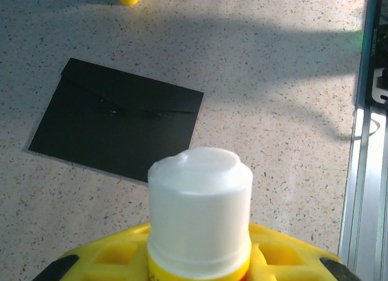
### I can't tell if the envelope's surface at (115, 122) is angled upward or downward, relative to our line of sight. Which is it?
upward

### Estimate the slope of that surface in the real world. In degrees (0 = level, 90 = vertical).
1 degree

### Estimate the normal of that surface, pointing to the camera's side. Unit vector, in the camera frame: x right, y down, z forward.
x=0.06, y=-0.27, z=-0.96

